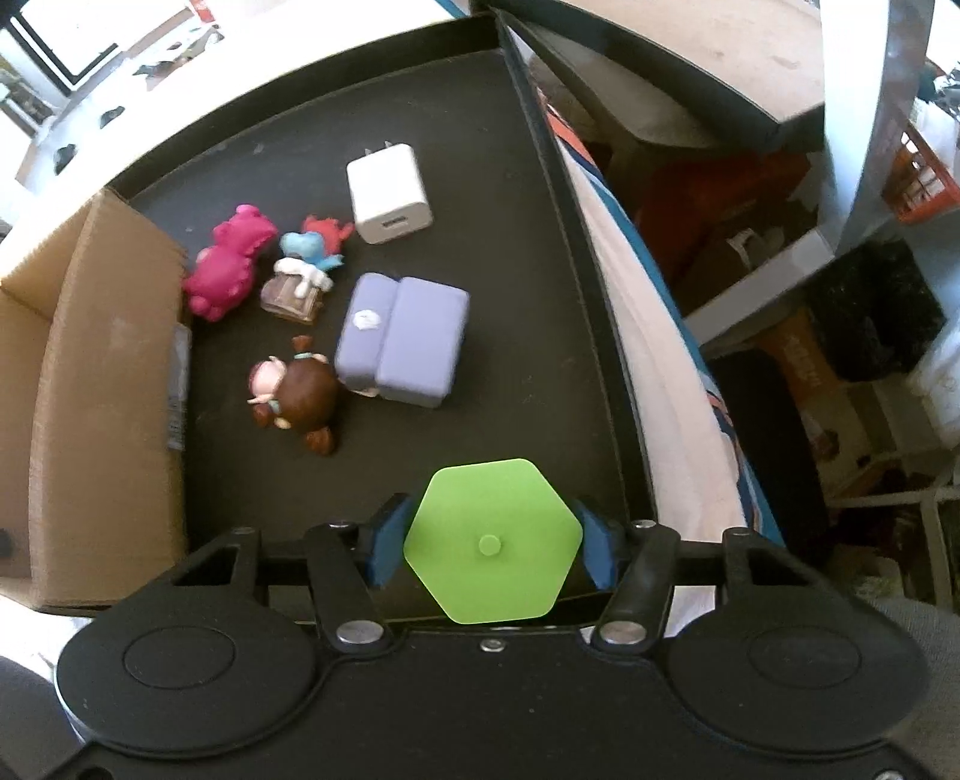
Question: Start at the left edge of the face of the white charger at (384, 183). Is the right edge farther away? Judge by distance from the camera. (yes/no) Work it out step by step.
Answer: Normal (right, down, forward): (-0.15, -0.23, -0.96)
Result: No.

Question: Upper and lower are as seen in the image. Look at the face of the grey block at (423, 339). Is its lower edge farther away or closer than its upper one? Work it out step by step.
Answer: Normal (right, down, forward): (0.20, -0.13, -0.97)
Result: Closer.

